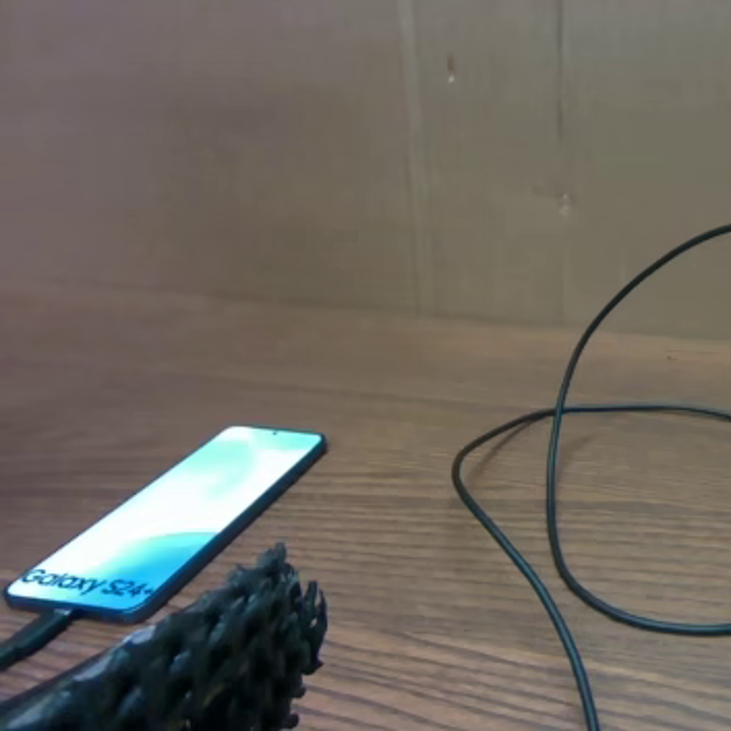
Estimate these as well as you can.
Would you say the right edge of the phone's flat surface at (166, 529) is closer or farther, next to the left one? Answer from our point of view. Closer.
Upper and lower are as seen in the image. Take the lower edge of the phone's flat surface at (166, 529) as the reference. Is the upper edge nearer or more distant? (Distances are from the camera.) More distant.
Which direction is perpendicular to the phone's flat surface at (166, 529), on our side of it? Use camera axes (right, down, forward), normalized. [-0.16, -0.90, -0.42]
